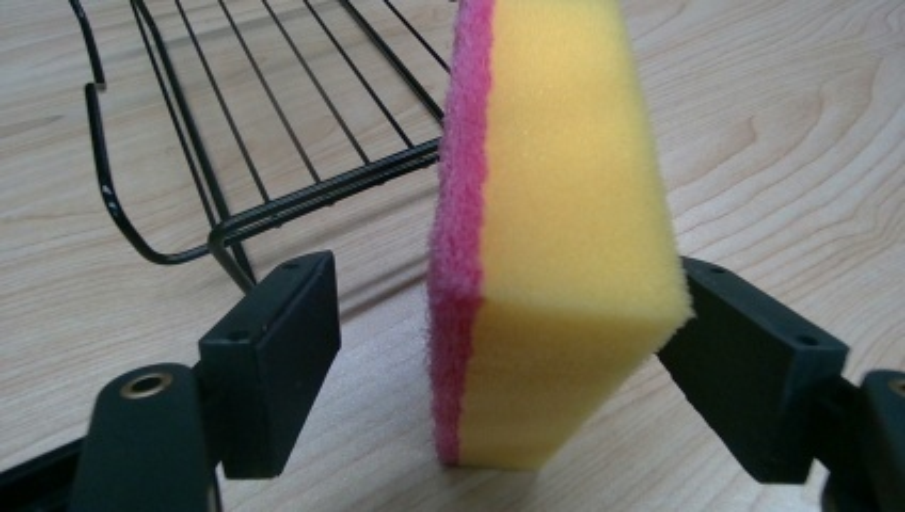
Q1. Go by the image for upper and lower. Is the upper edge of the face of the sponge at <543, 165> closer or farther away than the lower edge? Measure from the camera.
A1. Farther away

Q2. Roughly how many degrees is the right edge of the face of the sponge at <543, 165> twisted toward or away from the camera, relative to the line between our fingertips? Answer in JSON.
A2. {"direction": "away", "degrees": 3}

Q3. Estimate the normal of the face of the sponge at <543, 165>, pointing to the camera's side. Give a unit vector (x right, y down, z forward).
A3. [0.06, -0.52, -0.85]

